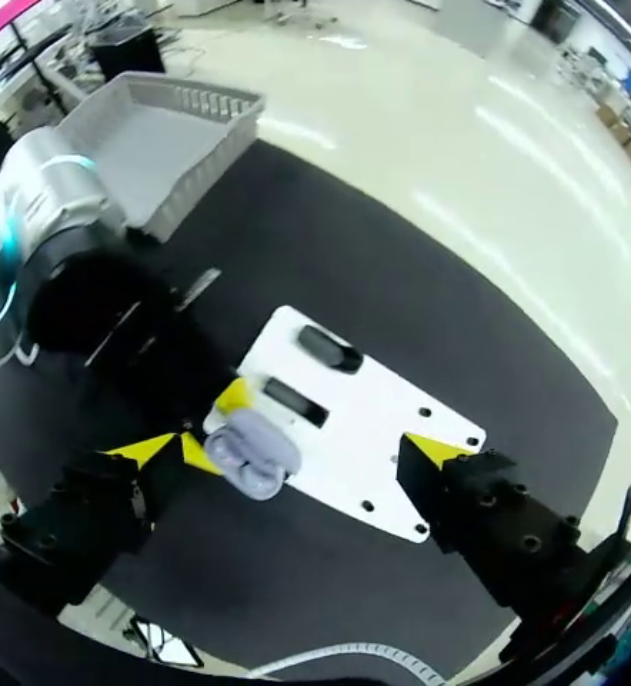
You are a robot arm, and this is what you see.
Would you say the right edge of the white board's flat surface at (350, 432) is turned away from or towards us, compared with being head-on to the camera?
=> away from us
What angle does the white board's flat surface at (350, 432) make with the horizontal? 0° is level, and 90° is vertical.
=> 0°
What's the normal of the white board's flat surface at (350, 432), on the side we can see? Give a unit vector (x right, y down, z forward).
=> [0.09, -0.16, -0.98]
